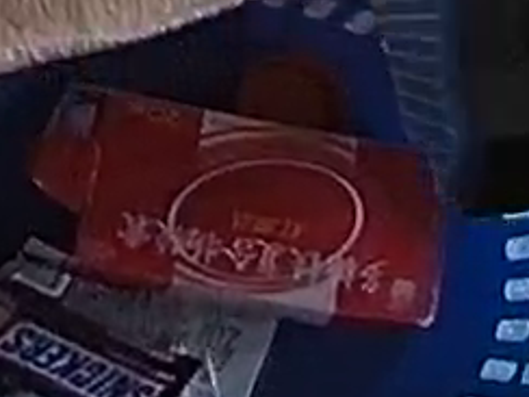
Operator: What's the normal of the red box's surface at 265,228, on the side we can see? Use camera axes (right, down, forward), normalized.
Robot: (0.26, -0.28, -0.92)
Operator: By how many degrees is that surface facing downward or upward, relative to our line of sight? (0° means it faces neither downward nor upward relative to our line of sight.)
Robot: upward by 16°
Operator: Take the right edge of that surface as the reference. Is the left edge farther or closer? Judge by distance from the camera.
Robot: closer
